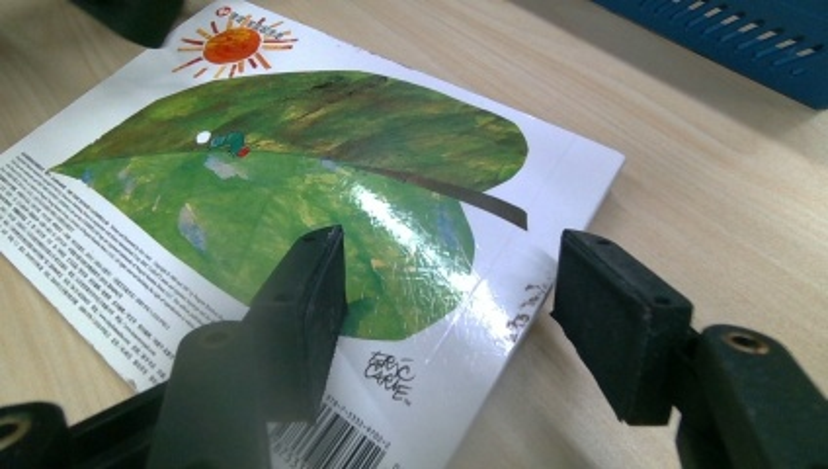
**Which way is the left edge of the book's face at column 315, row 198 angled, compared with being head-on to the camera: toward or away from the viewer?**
Away

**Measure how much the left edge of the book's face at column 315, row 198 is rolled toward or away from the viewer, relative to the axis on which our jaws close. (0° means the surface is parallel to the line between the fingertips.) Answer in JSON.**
{"direction": "away", "degrees": 6}

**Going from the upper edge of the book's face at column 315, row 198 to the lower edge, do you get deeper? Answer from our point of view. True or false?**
False

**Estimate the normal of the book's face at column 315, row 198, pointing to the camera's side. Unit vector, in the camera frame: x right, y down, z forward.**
(-0.10, -0.51, -0.85)

